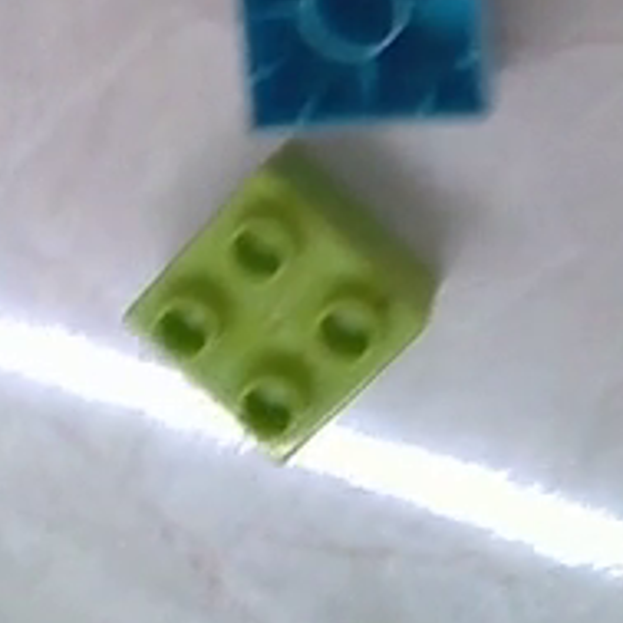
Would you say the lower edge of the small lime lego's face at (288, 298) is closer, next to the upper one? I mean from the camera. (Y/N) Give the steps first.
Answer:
Normal (right, down, forward): (-0.18, 0.26, -0.95)
Result: N
